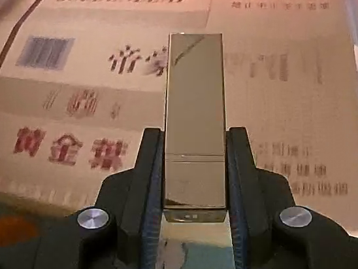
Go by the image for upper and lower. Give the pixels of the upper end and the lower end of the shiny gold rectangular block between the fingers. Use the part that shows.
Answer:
<197, 33> and <192, 221>
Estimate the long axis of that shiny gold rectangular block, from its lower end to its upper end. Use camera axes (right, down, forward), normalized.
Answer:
x=0.05, y=-0.92, z=0.39
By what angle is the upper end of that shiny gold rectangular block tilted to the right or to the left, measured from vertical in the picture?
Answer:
2 degrees to the right.
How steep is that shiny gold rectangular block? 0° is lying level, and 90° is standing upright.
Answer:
7 degrees.
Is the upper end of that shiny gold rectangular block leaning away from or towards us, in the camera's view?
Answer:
Away from us.
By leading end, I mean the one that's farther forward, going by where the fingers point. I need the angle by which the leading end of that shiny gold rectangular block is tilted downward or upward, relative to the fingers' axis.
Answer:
38 degrees upward.
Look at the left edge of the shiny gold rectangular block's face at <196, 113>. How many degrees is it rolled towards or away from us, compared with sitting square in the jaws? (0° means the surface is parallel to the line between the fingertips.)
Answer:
1 degree away from us.
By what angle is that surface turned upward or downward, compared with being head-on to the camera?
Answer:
26 degrees upward.
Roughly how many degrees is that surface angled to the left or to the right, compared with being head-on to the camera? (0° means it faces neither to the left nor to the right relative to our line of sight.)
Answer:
1 degree to the left.
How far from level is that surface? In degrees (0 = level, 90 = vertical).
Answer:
9 degrees.
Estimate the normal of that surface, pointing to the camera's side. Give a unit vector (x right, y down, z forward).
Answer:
x=-0.05, y=-0.38, z=-0.92
